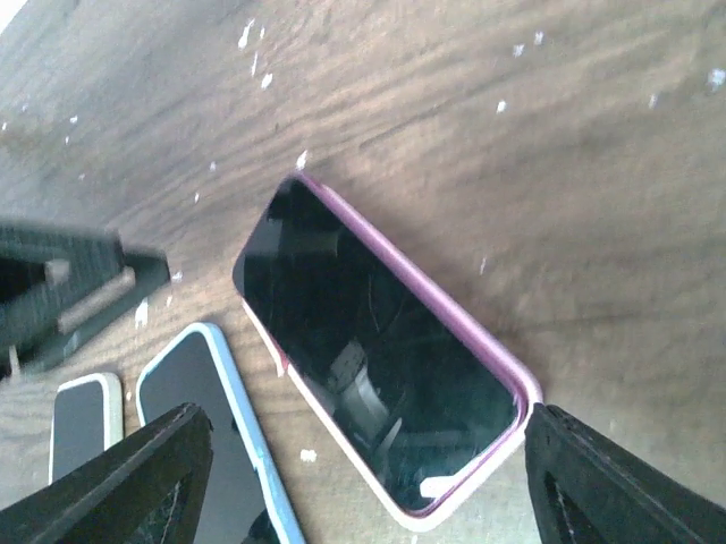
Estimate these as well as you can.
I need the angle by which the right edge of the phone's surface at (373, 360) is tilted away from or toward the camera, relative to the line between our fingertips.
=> 32 degrees toward
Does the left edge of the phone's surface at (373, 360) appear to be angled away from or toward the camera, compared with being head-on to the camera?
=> away
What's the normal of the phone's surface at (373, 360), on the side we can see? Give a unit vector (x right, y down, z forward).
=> x=-0.54, y=-0.08, z=-0.84
